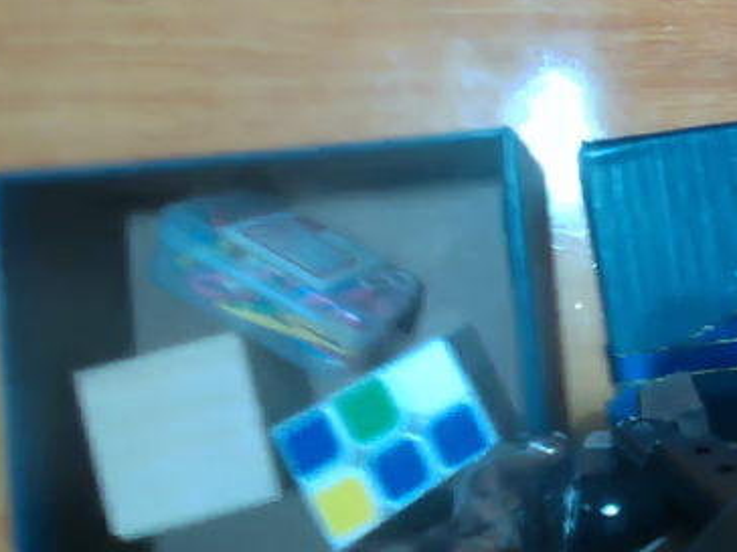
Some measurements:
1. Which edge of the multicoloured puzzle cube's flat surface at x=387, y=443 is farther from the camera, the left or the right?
The left edge.
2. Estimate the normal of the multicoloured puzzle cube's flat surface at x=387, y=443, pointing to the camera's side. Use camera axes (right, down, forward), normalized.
(-0.24, 0.03, -0.97)
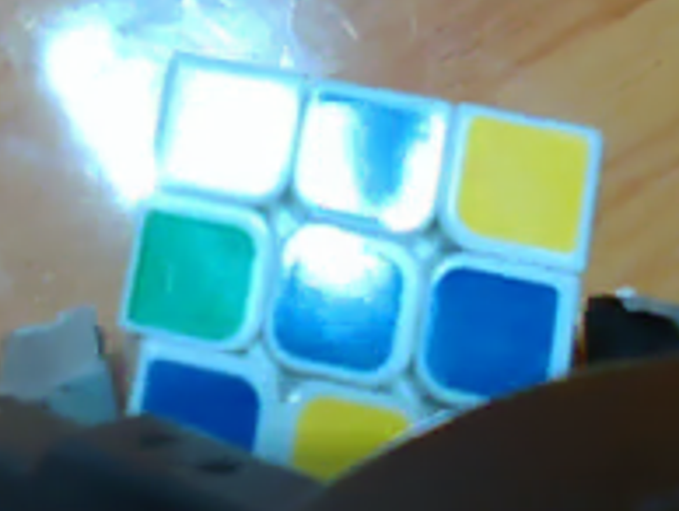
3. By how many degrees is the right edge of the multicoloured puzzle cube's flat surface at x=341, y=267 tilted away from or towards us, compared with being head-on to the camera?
3° away from us.
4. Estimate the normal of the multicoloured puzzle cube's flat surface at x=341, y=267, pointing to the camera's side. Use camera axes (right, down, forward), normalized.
(0.05, -0.03, -1.00)
